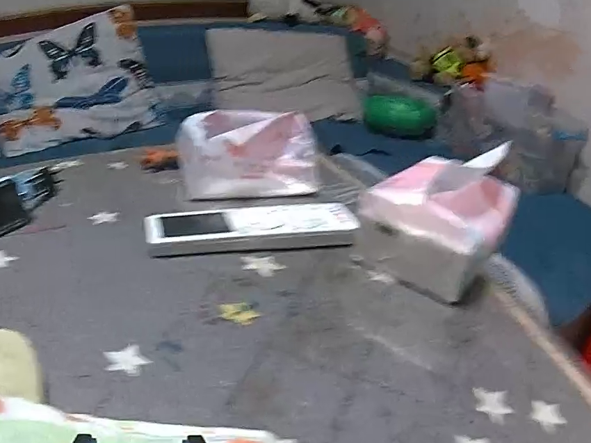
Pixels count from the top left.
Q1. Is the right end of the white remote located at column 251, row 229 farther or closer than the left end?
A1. farther

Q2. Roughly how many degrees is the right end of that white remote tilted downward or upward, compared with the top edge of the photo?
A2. 4° upward

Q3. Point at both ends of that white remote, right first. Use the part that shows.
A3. column 358, row 223 and column 144, row 237

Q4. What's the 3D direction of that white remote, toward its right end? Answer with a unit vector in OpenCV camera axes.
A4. (0.95, -0.06, 0.31)

